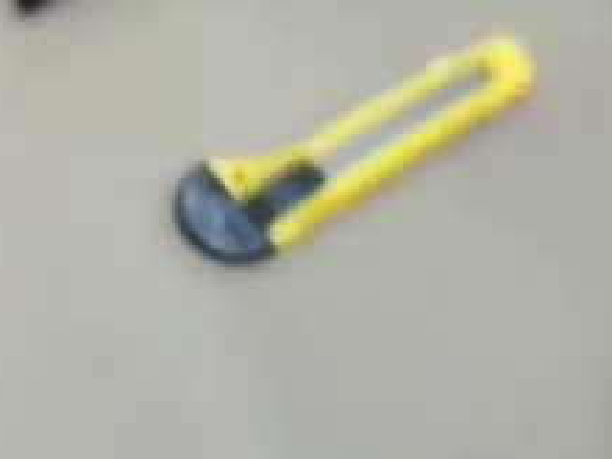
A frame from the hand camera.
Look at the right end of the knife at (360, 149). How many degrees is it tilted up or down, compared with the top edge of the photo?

30° up

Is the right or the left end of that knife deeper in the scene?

Right

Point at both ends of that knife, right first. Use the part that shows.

(532, 57) and (192, 251)

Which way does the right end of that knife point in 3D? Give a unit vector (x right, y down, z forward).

x=0.76, y=-0.49, z=0.43

